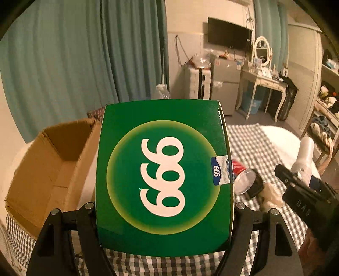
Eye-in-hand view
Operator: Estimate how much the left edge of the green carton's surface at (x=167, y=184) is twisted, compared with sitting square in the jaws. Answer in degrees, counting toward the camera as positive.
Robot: -2
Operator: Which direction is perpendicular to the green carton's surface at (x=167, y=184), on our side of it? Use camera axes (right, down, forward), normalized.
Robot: [0.02, -0.41, -0.91]
